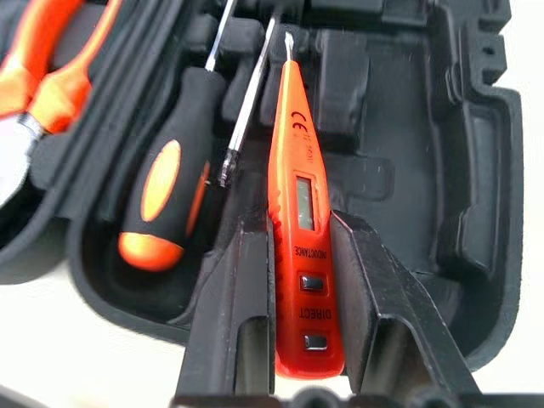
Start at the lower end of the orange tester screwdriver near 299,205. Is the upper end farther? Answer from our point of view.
Yes

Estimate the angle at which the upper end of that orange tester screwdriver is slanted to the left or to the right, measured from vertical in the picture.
Left by 4°

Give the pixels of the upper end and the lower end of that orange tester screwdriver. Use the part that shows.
286,32 and 311,378

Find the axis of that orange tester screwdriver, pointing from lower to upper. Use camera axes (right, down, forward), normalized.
[-0.02, -0.87, 0.50]

